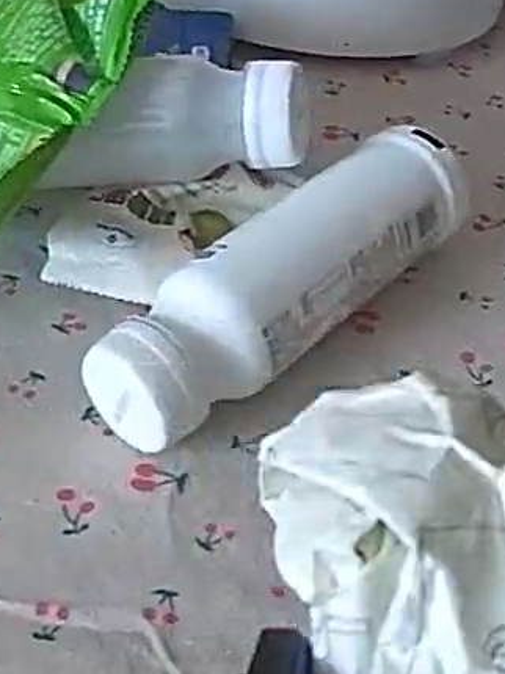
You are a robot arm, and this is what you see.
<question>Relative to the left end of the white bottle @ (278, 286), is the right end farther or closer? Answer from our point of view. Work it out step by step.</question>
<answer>Ends: right (453, 152); left (107, 425)
Axis, left to right (right, down, forward): (0.66, -0.54, 0.52)
Result: Farther.</answer>
